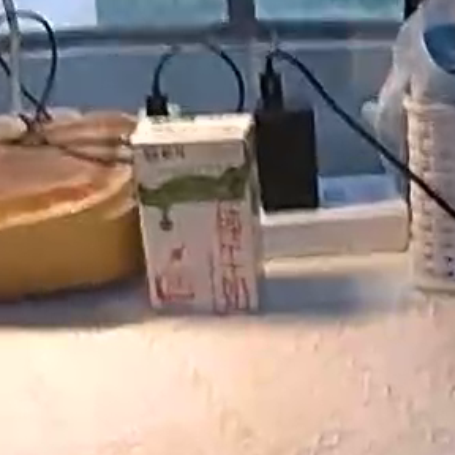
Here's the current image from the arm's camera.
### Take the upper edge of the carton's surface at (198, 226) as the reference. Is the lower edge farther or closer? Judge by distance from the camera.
Farther.

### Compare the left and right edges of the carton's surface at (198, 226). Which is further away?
The left edge.

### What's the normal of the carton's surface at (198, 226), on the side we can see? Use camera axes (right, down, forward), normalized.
[-0.14, 0.36, -0.92]

